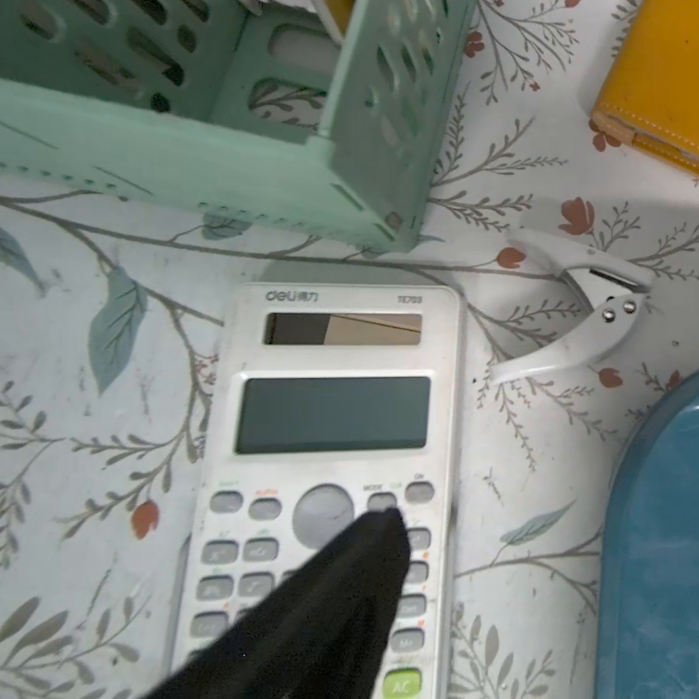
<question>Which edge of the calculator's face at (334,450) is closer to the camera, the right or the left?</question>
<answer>The right edge.</answer>
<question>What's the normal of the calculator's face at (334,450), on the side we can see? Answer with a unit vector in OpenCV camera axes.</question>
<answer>[-0.31, -0.07, -0.95]</answer>
